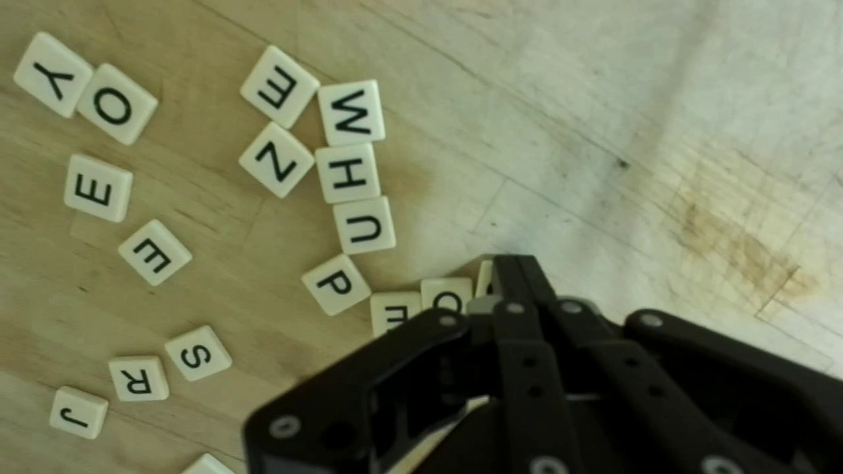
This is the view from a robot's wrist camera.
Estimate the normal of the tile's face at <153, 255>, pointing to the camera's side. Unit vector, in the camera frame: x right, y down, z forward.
(0.01, 0.32, -0.95)

